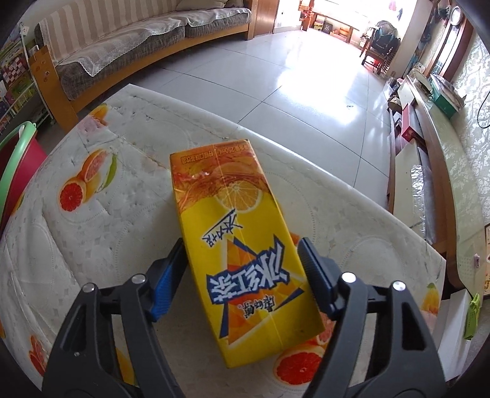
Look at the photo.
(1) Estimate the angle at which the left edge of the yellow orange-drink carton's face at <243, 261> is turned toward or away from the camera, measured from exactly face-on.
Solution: 4° toward
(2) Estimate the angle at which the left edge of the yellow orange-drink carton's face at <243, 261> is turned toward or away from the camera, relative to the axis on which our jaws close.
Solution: 4° toward
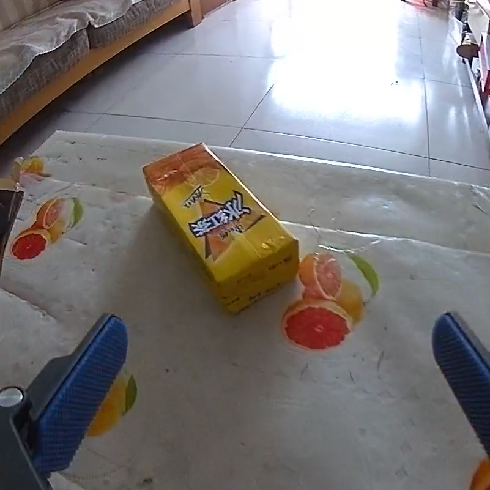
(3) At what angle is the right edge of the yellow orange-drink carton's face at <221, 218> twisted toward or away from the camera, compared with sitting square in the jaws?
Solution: 2° toward
